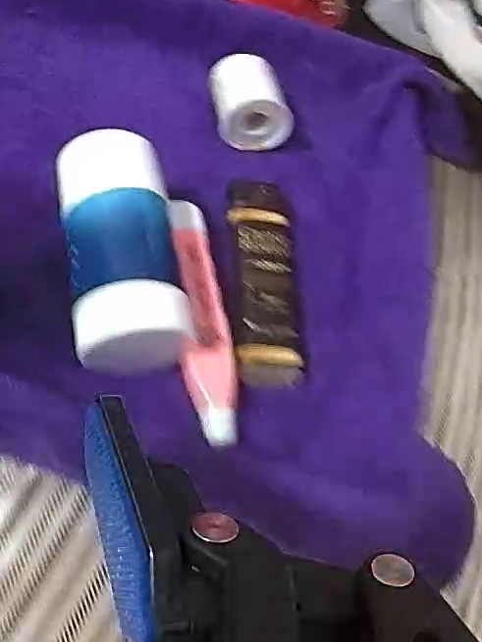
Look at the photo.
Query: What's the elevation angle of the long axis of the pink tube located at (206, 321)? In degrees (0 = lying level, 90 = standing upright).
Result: 1°
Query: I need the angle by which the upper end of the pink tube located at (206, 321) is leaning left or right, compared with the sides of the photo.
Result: 8° left
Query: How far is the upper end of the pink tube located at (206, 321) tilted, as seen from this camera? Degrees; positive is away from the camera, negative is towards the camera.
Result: 25
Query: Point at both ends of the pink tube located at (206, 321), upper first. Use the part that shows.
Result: (184, 197) and (221, 446)
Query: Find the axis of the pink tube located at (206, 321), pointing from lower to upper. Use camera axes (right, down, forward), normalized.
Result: (-0.17, -0.90, 0.40)
